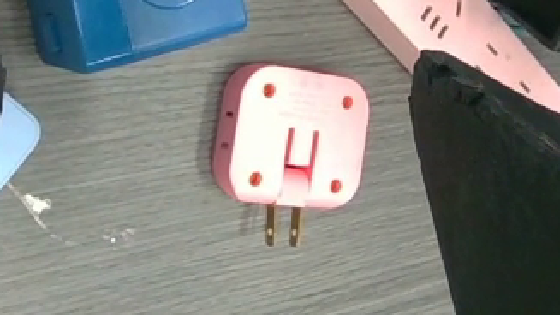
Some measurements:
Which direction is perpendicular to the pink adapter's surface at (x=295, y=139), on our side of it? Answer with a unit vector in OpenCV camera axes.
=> (0.52, 0.17, -0.84)
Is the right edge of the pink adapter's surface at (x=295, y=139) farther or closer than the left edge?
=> Farther
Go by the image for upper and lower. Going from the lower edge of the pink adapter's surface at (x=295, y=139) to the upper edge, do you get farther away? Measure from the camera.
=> Nope
